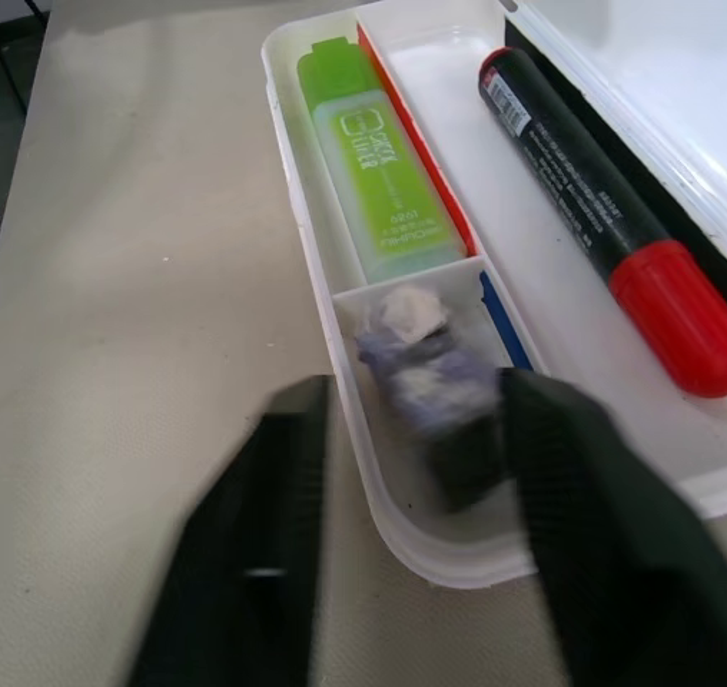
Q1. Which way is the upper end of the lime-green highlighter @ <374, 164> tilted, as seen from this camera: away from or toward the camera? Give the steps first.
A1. Ends: upper <323, 39>; lower <419, 276>
Axis, lower to upper (right, down, forward): (-0.23, -0.79, 0.57)
Result: away

